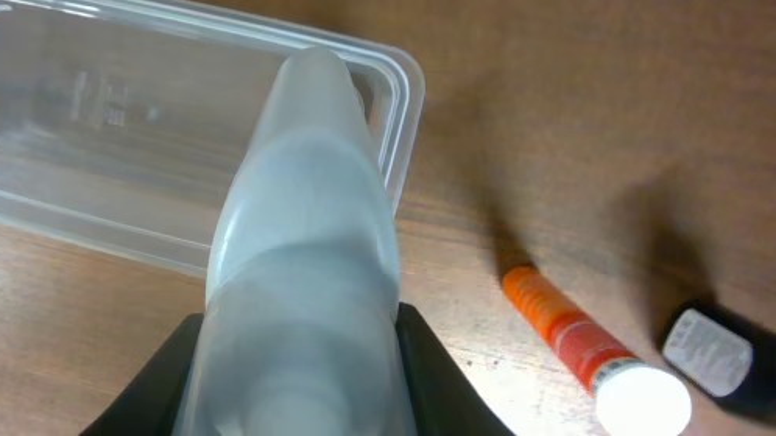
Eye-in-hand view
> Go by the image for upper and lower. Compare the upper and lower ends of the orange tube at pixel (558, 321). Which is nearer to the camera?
Lower
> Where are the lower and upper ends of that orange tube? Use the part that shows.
(613, 378) and (510, 270)
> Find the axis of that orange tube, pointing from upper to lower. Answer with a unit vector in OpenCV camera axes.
[0.07, 0.22, -0.97]
